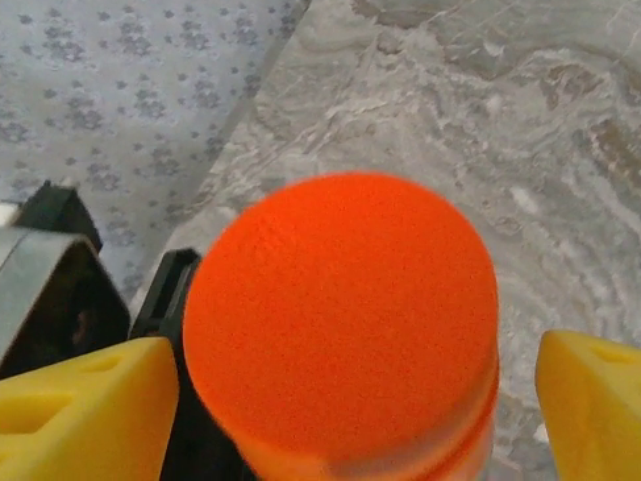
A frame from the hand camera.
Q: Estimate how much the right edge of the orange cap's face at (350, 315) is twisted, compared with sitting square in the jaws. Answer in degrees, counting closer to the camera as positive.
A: 3
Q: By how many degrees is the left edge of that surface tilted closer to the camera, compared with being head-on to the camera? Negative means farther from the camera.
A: -4
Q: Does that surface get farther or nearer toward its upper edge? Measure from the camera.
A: Farther.
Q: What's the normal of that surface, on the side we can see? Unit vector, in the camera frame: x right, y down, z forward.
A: [-0.11, -0.54, -0.84]
